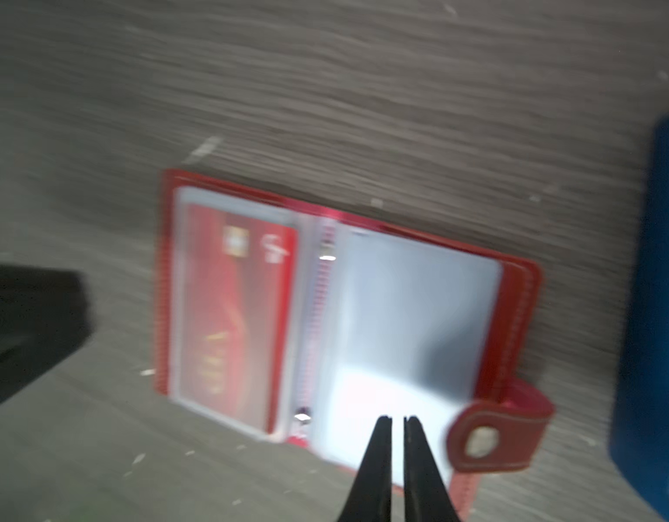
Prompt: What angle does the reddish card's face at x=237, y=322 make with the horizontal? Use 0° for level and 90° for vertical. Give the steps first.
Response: Normal (right, down, forward): (-0.44, 0.11, -0.89)
Up: (-0.46, 0.17, -0.87)
Result: 3 degrees.

